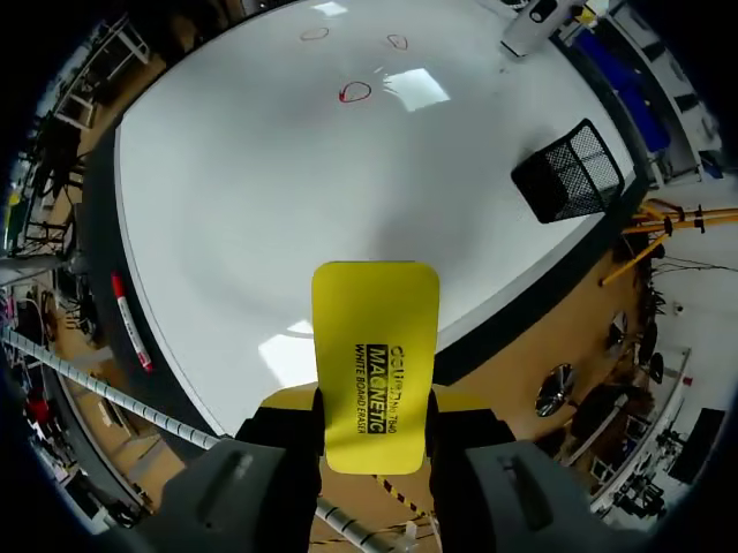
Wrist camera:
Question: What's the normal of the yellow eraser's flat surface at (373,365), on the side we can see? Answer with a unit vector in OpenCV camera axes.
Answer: (-0.05, 0.04, -1.00)

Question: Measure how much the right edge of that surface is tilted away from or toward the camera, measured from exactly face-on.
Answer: 2 degrees toward

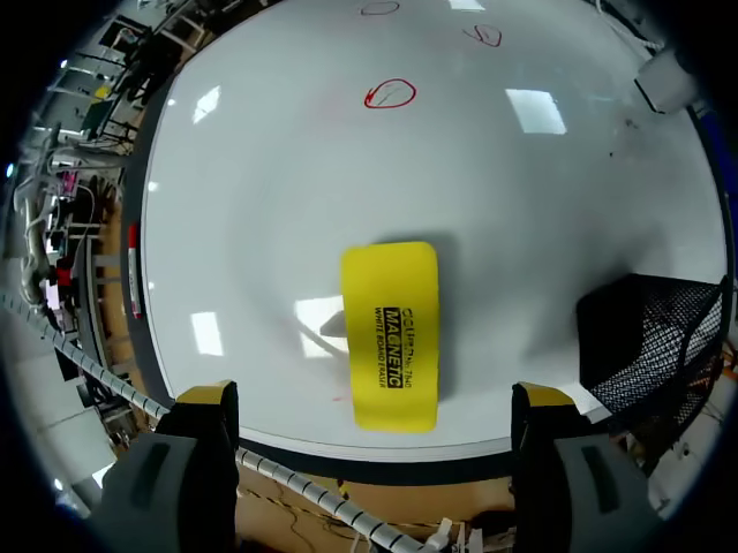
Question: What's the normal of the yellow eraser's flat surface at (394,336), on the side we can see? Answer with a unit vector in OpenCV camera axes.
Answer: (-0.27, 0.06, -0.96)

